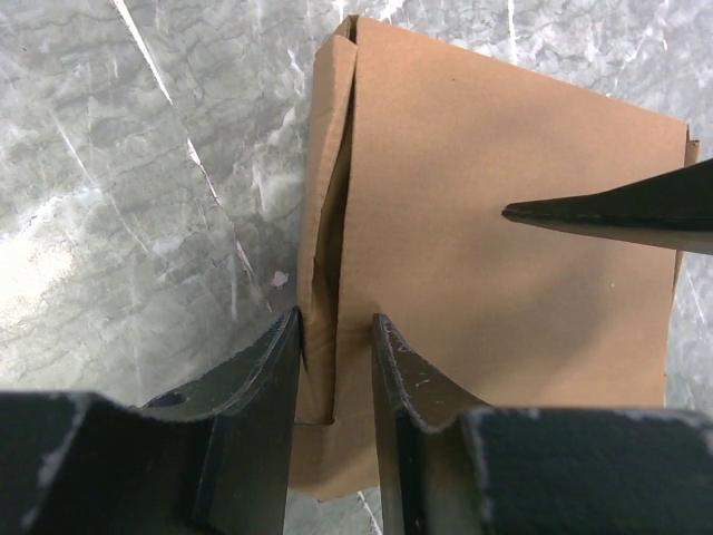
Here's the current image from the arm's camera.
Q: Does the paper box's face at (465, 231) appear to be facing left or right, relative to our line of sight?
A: Right.
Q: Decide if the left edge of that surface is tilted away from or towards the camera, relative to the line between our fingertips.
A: Towards.
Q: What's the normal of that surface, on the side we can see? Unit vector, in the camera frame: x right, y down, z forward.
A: x=0.41, y=-0.01, z=-0.91
